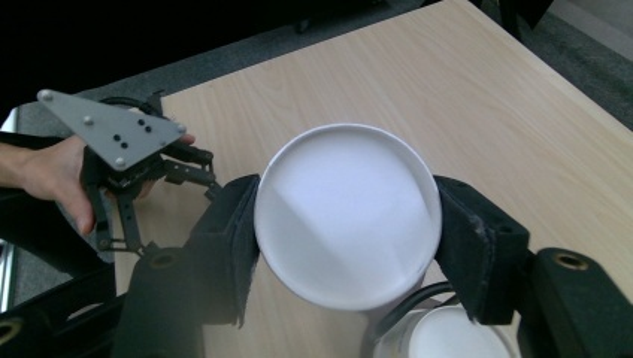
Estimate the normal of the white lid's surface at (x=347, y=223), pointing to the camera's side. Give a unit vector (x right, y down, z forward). x=0.00, y=-0.17, z=-0.99
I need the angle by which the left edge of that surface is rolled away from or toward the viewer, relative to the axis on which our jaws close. 1° away.
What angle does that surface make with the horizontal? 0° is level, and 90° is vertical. 21°.
